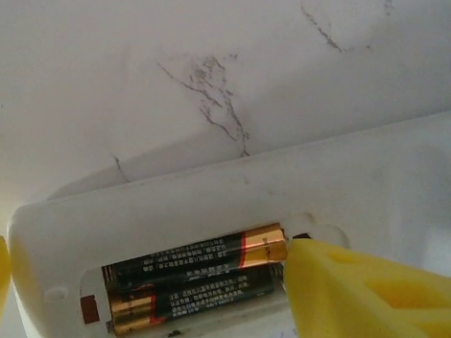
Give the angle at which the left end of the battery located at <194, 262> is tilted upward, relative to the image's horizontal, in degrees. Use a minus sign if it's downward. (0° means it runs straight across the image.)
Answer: -13
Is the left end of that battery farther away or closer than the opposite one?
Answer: closer
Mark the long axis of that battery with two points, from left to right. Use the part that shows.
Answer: <104, 282> and <285, 240>
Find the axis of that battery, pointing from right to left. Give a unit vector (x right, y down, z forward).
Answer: x=-0.93, y=0.20, z=-0.32
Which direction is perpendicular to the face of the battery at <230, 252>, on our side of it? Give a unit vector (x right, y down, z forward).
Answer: x=0.33, y=0.26, z=-0.91
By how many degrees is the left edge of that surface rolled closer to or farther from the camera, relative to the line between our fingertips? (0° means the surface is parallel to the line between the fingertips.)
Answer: 8° closer
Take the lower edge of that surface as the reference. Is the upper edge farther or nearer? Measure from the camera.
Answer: nearer
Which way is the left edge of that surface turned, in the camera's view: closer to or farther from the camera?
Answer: closer
